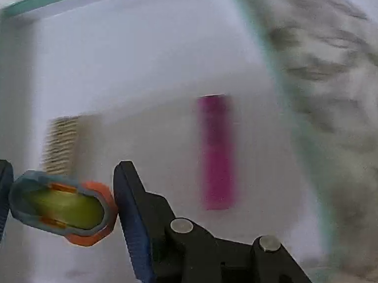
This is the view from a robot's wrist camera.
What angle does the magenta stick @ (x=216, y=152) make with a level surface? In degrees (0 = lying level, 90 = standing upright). 2 deg
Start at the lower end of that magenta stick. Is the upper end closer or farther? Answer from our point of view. farther
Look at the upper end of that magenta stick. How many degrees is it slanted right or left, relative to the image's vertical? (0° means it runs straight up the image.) left by 3 deg
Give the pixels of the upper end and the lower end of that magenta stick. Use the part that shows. (x=211, y=94) and (x=218, y=210)
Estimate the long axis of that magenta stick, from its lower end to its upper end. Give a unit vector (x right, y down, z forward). x=-0.05, y=-0.94, z=0.34
